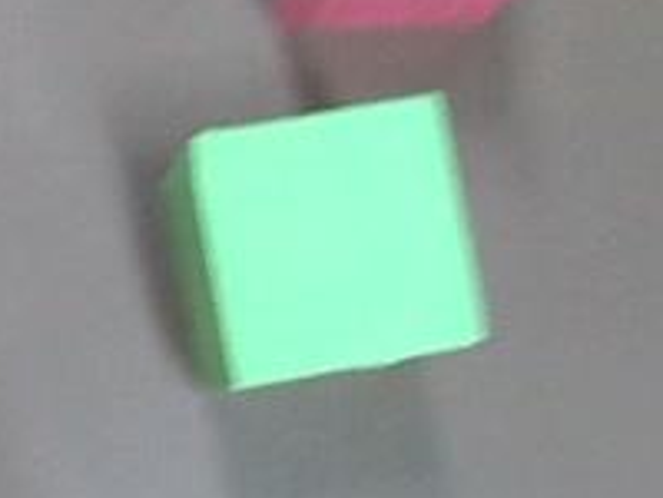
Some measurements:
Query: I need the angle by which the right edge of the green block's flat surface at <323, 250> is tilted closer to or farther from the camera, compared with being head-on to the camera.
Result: 13° farther from the camera
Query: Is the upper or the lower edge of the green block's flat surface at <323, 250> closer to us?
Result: the lower edge
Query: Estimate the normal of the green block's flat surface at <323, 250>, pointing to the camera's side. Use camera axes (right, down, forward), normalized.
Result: x=0.22, y=-0.18, z=-0.96
